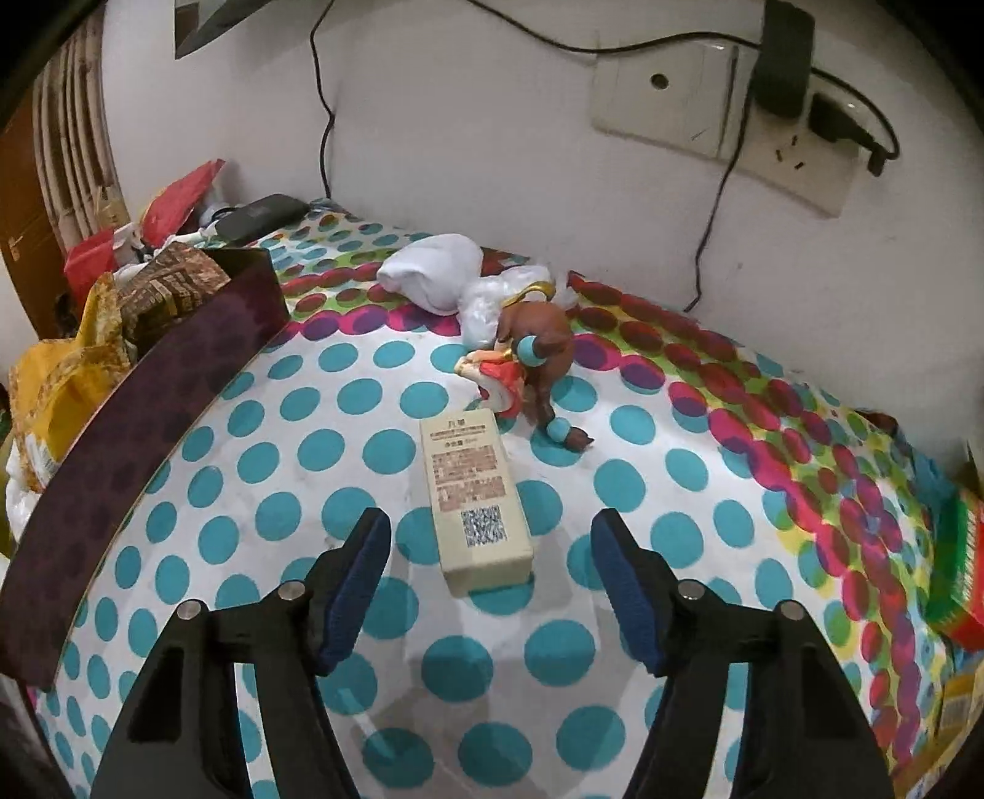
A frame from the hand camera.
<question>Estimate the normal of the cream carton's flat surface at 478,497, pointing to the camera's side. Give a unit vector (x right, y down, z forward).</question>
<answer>[0.01, -0.68, -0.73]</answer>
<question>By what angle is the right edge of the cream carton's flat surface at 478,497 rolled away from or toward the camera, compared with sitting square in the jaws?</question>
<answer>0 degrees.</answer>
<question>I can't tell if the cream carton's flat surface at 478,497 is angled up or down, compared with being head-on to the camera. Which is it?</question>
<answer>Up.</answer>
